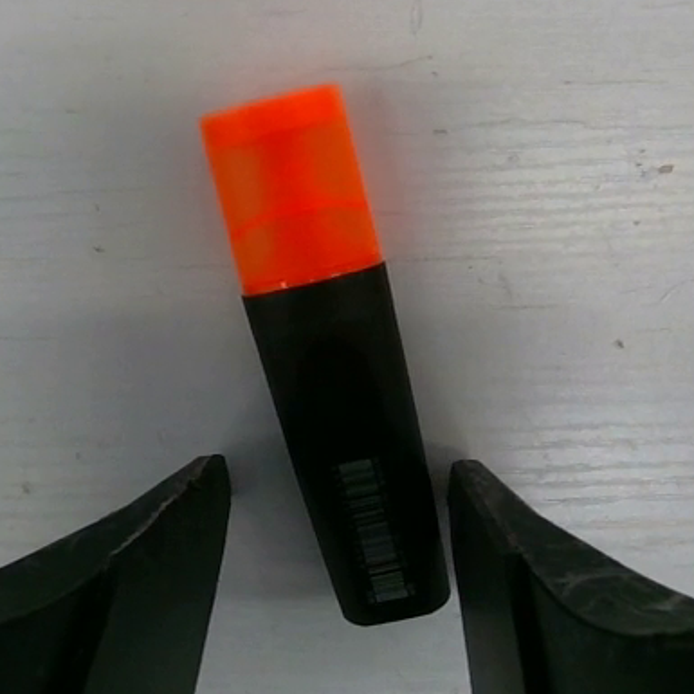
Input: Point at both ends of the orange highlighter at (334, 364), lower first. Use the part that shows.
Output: (397, 620) and (269, 98)
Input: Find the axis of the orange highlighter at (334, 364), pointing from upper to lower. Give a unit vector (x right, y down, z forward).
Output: (0.23, 0.96, 0.19)
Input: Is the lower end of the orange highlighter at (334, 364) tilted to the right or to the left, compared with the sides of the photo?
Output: right
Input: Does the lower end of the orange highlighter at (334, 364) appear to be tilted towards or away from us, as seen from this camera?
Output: away
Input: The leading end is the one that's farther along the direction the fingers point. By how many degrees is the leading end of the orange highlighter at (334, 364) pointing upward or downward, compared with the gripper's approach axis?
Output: up by 55°
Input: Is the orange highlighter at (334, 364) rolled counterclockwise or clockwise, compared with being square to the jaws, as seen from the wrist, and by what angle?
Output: CCW by 16°
